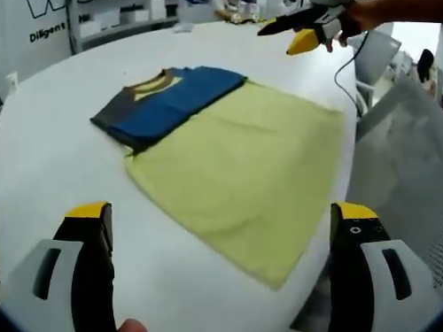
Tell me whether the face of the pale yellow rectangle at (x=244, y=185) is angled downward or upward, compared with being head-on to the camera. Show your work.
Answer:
Normal (right, down, forward): [0.06, -0.64, -0.77]
Result: Upward
